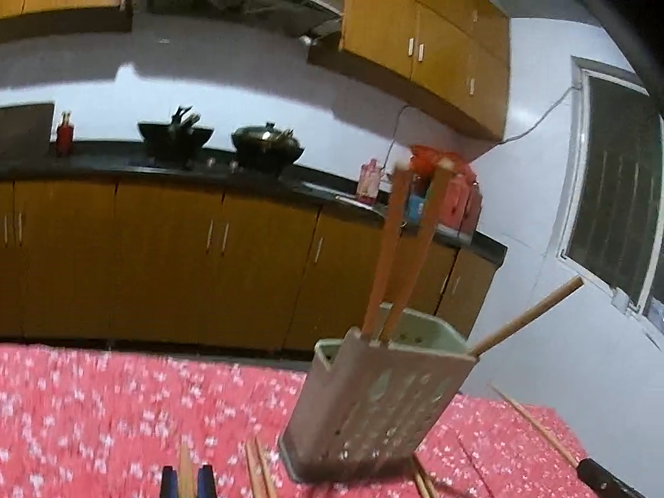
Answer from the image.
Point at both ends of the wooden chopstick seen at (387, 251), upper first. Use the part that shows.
(403, 164) and (365, 337)
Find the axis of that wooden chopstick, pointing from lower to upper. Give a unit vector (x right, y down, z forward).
[0.09, -0.76, -0.65]
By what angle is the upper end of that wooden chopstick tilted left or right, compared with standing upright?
5 deg left
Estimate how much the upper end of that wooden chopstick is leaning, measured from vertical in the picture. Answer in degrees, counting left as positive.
-12
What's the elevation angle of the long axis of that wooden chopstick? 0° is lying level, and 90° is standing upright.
59 deg
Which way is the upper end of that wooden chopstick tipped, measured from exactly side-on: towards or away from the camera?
towards
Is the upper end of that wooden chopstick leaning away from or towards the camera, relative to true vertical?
towards
